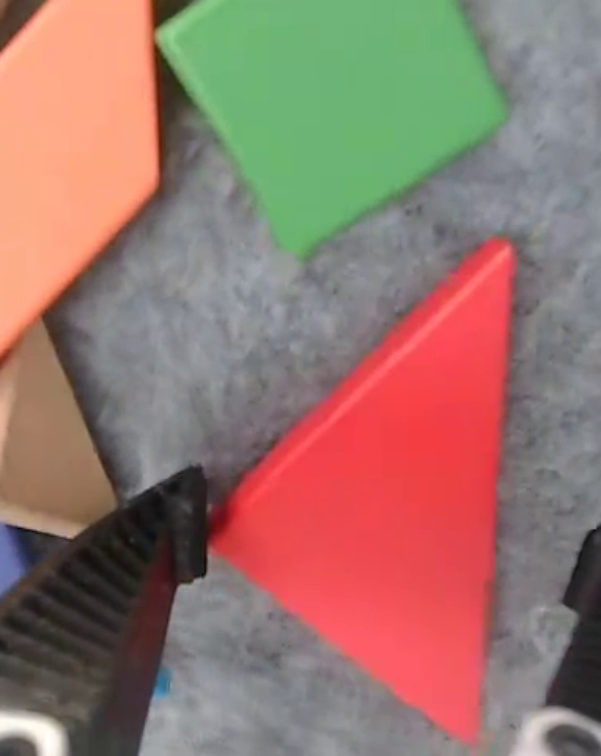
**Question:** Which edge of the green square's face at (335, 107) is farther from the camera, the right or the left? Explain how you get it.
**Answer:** Normal (right, down, forward): (0.15, 0.33, -0.93)
Result: the right edge

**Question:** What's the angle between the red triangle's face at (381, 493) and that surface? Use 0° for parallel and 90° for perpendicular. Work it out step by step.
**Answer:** Normal (right, down, forward): (0.11, 0.37, -0.92)
Other normal: (0.15, 0.33, -0.93)
Result: 3 degrees

